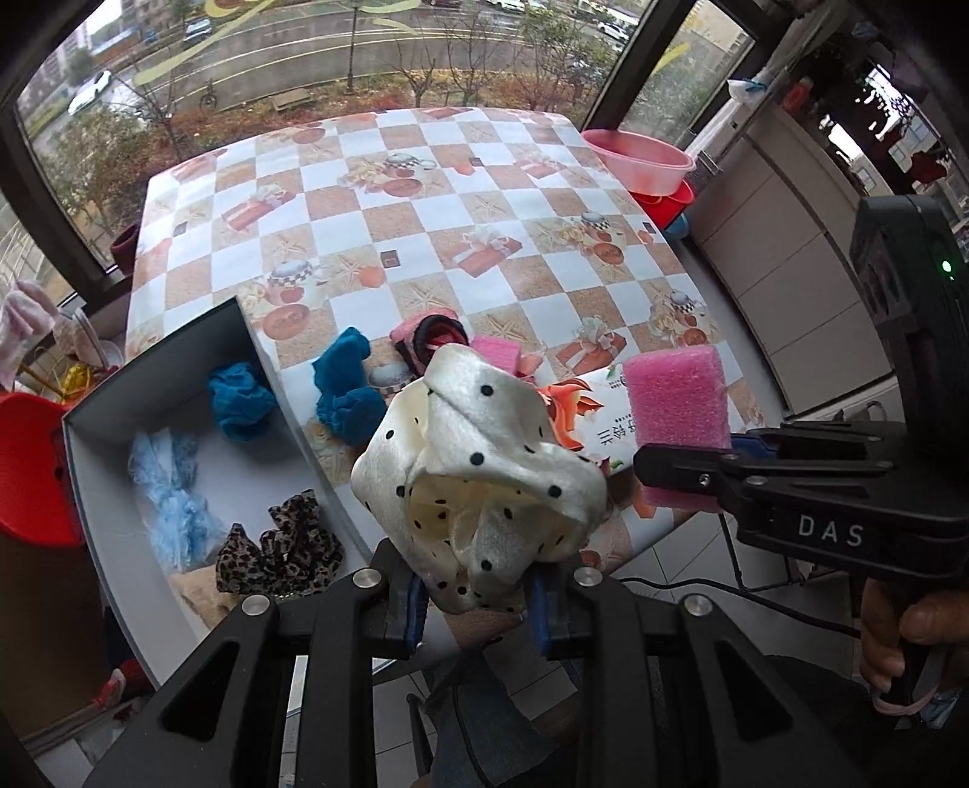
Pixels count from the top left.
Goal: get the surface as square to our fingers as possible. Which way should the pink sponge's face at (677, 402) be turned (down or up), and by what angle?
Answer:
turn it 3 degrees up
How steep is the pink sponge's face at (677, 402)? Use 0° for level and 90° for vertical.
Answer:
64 degrees
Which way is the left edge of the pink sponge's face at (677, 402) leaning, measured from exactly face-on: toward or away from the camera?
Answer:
away
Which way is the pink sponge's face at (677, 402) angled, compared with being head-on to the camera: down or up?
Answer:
down
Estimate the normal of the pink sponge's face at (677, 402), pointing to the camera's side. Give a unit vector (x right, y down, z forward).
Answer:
(-0.65, 0.18, -0.74)
